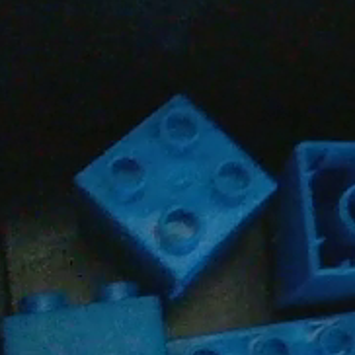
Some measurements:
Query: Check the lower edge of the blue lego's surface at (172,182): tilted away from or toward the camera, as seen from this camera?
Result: toward
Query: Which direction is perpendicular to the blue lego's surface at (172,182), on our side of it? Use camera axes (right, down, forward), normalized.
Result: x=0.08, y=-0.29, z=-0.95
